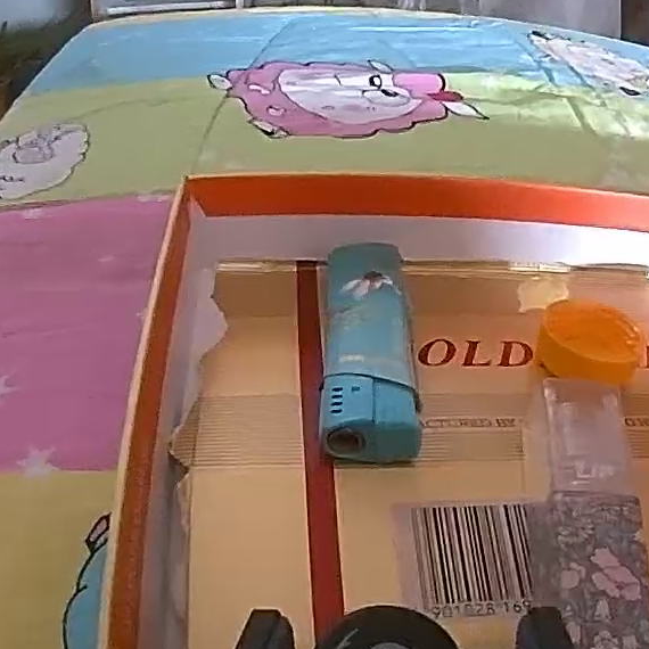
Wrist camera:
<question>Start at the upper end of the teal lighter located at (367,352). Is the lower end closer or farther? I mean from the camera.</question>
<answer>closer</answer>
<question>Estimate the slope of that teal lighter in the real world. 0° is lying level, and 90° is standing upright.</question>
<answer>4°</answer>
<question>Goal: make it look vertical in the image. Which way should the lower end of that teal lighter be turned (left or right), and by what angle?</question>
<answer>0°</answer>
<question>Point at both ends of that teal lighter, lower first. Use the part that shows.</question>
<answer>(368,462) and (367,243)</answer>
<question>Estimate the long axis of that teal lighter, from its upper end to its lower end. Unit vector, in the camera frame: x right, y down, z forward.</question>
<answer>[-0.04, 0.59, -0.81]</answer>
